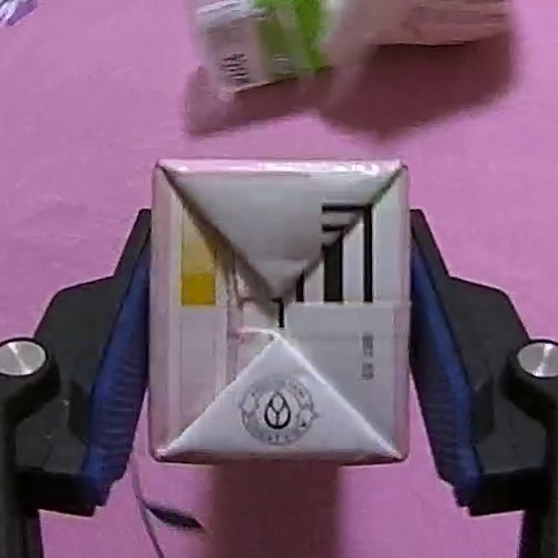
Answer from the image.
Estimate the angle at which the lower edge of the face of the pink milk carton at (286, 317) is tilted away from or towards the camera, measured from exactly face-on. Towards the camera by 2°
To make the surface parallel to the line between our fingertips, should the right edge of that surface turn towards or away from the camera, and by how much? Turn it towards the camera by 2°
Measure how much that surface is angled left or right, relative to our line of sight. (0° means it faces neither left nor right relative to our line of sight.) Right by 3°
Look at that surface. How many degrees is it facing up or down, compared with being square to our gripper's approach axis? Up by 38°
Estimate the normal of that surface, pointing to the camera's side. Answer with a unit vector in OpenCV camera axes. (0.03, -0.09, -1.00)
